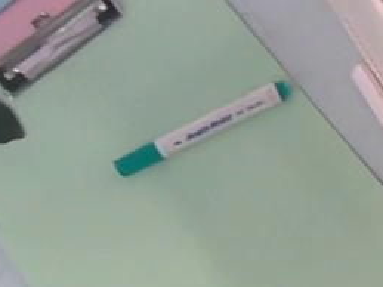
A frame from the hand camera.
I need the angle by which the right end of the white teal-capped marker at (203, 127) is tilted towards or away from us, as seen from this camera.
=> towards by 8 degrees
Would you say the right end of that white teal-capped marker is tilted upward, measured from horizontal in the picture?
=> yes
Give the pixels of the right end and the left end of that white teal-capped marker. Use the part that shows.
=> (288, 87) and (117, 169)
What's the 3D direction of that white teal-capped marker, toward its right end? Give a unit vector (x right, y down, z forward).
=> [0.88, -0.45, -0.16]
